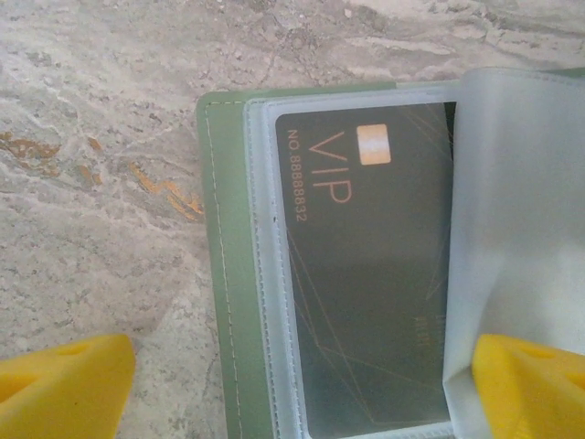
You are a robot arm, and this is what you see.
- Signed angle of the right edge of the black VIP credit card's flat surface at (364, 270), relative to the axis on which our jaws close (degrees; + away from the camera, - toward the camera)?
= -1
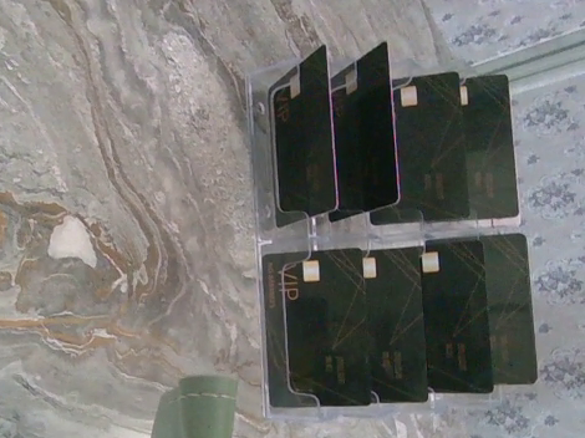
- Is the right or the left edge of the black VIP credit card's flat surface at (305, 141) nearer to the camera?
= right
